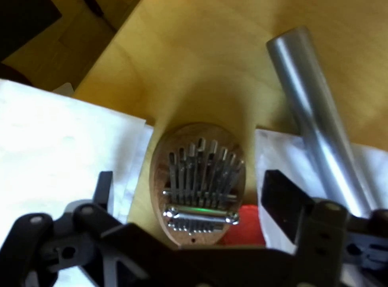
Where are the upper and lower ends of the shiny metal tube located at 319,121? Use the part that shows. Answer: 286,32 and 355,218
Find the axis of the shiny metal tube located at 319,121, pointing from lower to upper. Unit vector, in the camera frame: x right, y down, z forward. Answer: (-0.36, -0.93, -0.12)
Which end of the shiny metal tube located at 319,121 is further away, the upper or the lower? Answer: The lower end
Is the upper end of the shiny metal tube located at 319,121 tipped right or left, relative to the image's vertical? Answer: Left
